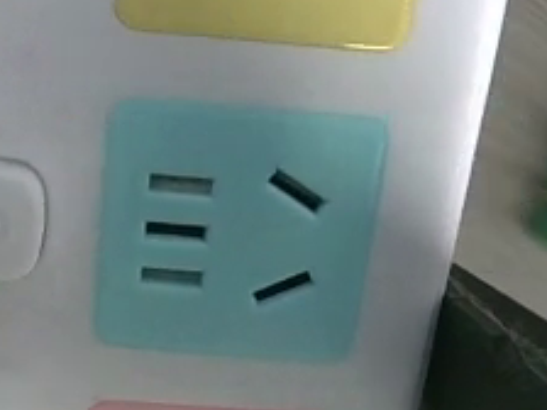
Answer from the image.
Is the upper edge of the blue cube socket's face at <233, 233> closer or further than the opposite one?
closer
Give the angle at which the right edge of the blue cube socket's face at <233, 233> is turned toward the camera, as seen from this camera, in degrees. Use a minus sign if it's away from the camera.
-6
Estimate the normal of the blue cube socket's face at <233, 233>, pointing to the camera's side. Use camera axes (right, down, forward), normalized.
x=0.14, y=0.38, z=-0.91
